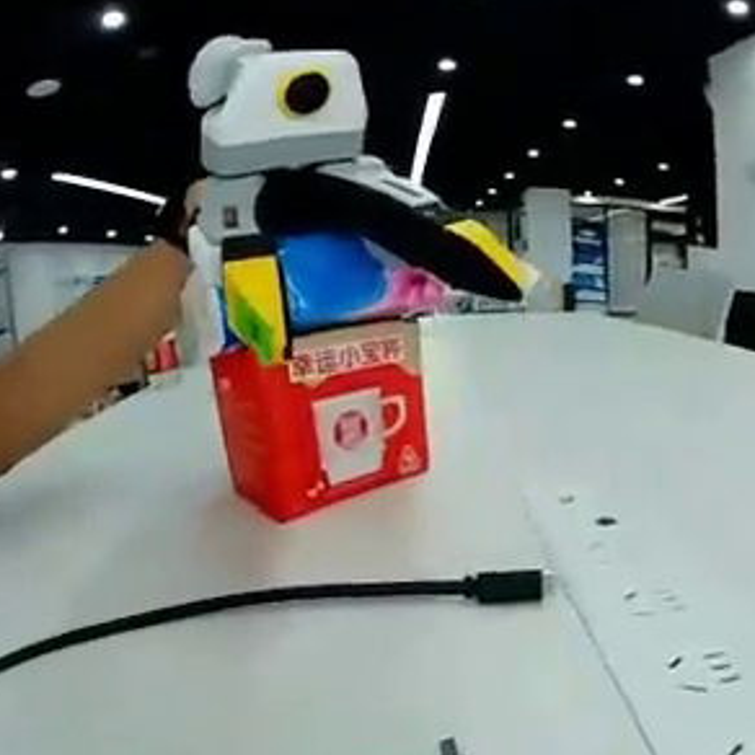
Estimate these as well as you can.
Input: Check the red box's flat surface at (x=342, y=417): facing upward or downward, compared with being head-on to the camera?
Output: downward
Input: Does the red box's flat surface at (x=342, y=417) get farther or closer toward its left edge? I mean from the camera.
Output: closer
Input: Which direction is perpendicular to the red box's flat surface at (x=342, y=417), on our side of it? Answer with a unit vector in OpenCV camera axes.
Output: [0.53, 0.08, -0.84]
